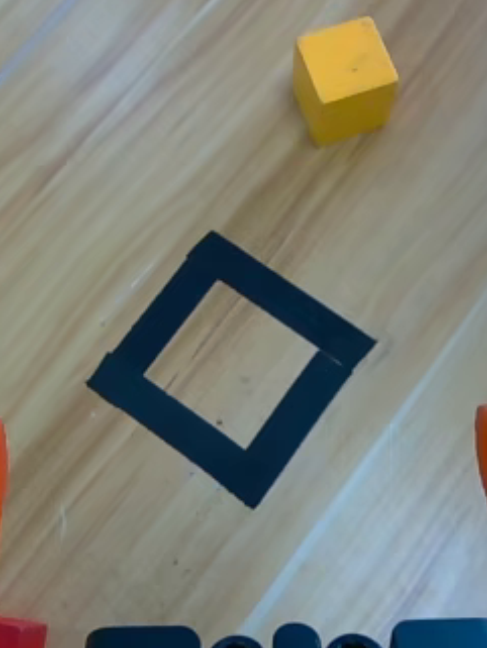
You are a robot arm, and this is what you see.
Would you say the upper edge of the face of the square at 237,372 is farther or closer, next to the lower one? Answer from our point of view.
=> Farther.
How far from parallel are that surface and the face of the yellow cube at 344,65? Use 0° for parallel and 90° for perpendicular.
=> 1 deg.
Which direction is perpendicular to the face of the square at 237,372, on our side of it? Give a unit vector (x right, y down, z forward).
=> [-0.03, -0.34, -0.94]
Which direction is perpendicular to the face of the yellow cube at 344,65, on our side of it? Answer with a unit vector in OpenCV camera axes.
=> [-0.04, -0.33, -0.94]
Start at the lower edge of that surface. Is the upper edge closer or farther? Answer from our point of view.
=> Farther.
